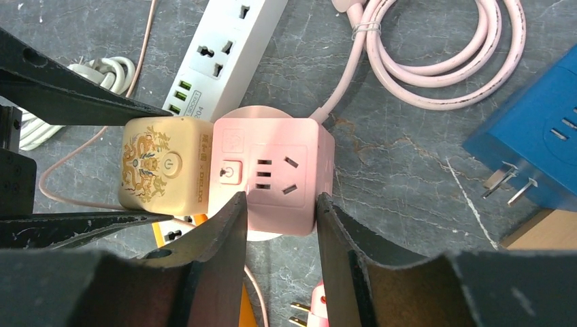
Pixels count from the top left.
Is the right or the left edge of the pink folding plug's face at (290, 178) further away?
left
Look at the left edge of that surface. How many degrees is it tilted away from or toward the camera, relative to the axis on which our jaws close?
16° away
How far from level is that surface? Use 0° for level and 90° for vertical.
3°
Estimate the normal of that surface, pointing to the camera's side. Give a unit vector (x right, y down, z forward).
(-0.27, -0.03, -0.96)
